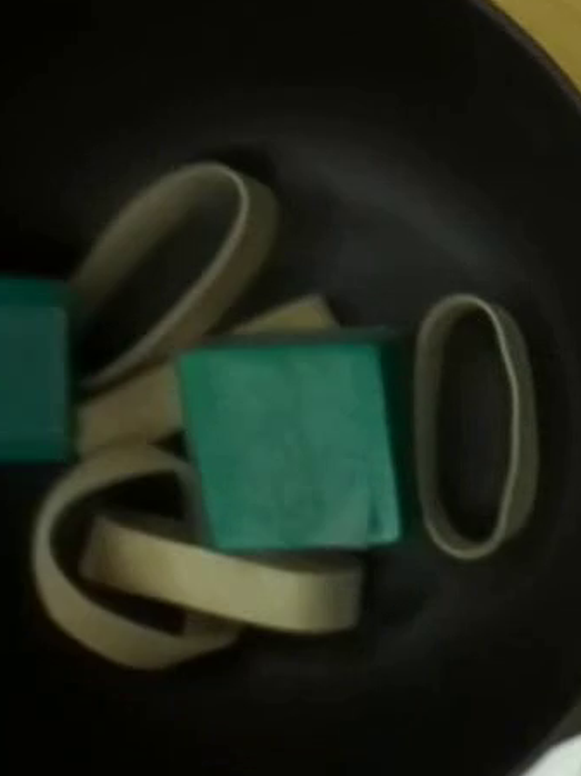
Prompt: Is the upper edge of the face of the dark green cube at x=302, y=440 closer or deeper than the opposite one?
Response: closer

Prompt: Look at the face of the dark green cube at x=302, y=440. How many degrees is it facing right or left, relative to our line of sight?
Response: left by 19°

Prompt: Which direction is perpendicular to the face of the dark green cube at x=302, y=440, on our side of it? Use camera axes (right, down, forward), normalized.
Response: (-0.32, 0.14, -0.94)

